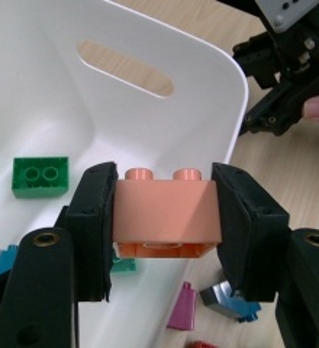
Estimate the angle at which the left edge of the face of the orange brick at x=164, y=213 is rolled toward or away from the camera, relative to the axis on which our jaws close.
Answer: Away by 1 deg
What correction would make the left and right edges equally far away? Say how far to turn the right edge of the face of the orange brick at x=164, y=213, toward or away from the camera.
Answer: Turn it toward the camera by 4 deg
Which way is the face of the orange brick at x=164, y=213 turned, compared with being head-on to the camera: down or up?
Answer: Up
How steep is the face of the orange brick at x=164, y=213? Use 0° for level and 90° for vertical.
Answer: 11 deg
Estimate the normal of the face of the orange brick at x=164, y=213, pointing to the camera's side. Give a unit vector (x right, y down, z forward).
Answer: (0.05, -0.35, -0.94)
